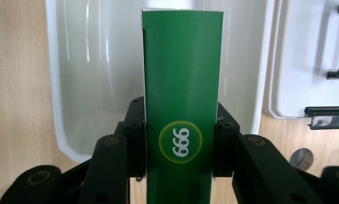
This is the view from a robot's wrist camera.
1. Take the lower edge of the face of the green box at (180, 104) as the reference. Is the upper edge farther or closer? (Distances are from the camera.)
closer
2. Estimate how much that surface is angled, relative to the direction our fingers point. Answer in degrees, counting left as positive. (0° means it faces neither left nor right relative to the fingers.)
0
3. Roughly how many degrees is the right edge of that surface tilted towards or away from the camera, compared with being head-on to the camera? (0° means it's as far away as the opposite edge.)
7 degrees away
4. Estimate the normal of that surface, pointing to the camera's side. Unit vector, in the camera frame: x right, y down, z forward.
x=0.06, y=0.20, z=-0.98
